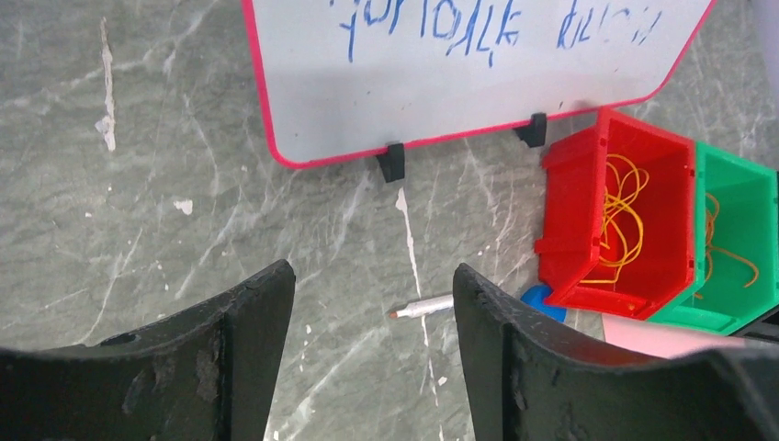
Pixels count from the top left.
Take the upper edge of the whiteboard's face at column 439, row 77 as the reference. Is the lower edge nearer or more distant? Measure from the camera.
more distant
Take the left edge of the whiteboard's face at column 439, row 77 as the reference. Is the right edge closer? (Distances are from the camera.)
nope
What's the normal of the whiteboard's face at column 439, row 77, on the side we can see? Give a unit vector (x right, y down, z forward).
[0.39, 0.67, -0.63]
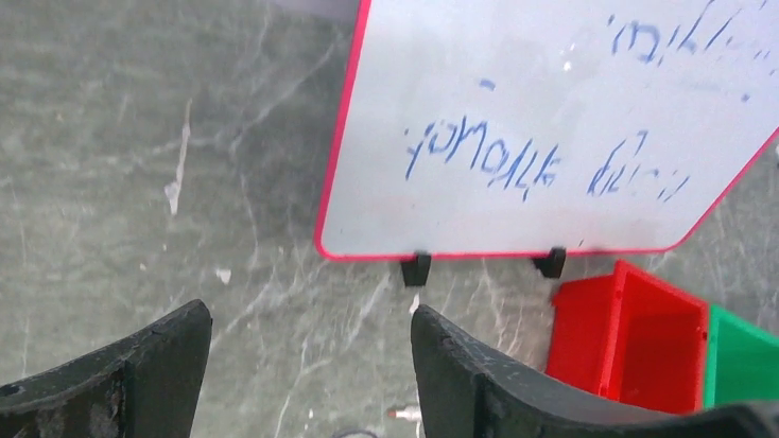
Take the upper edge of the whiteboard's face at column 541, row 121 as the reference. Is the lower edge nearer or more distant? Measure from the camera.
more distant
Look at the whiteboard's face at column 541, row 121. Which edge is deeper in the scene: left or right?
right
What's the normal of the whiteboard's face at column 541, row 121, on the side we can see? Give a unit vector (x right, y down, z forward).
[0.33, 0.59, -0.74]
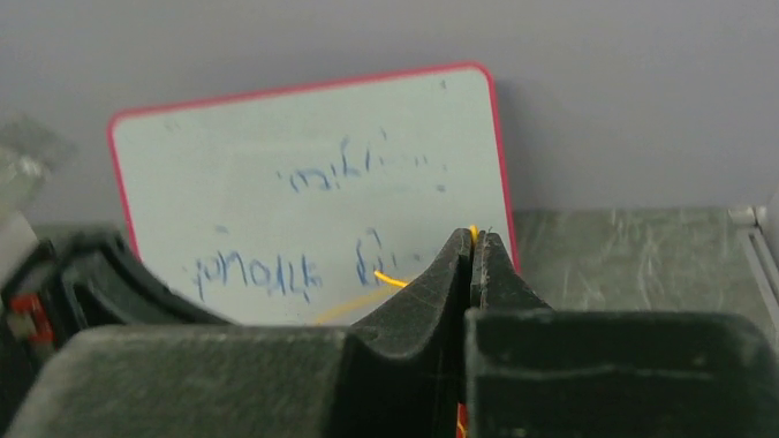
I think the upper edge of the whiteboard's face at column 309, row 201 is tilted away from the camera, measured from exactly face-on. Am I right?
nope
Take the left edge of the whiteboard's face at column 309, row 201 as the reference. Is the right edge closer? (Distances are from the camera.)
yep
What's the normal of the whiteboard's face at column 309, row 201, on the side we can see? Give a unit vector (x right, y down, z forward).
[-0.19, 0.19, -0.96]
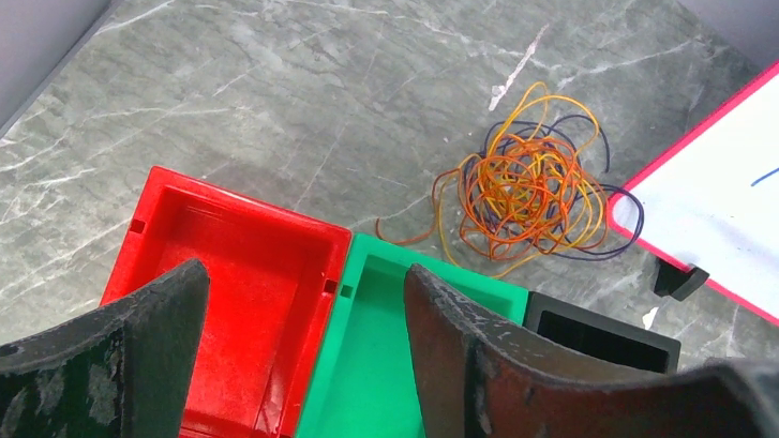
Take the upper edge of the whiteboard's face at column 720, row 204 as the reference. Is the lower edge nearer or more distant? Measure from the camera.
more distant
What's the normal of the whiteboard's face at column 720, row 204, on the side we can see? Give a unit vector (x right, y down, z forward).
[-0.14, 0.60, -0.79]
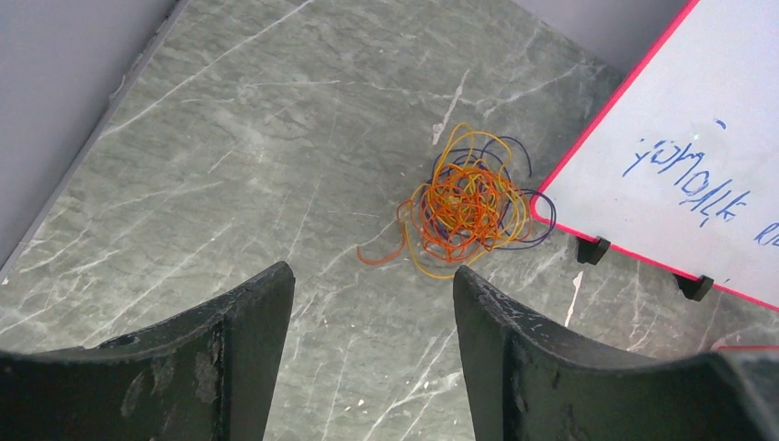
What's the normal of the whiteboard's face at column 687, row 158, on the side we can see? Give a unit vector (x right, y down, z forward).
[-0.06, 0.63, -0.77]
